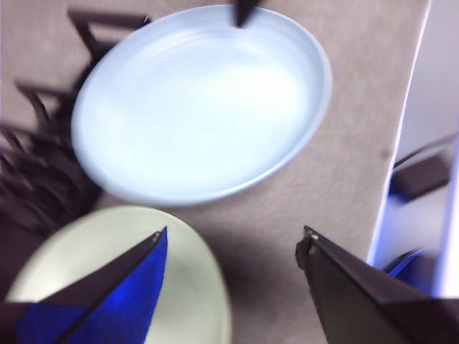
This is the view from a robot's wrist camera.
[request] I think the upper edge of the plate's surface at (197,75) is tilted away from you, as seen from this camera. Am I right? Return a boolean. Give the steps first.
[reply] Normal (right, down, forward): x=0.01, y=-0.26, z=-0.97
Result: true
